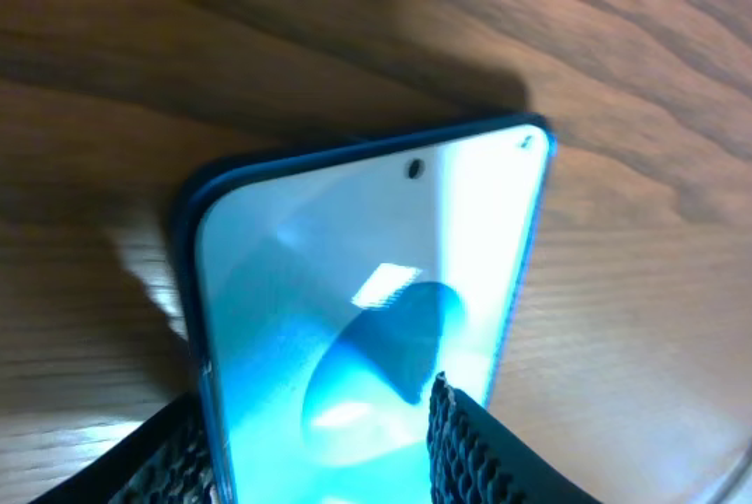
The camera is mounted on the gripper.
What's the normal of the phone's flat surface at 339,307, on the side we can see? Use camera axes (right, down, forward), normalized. [0.46, 0.40, -0.79]
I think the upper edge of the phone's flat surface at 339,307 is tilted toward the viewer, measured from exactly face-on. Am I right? yes
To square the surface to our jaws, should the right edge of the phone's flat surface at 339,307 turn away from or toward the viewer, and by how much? turn it 22° toward the viewer
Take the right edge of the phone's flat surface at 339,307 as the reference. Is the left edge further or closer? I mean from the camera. closer
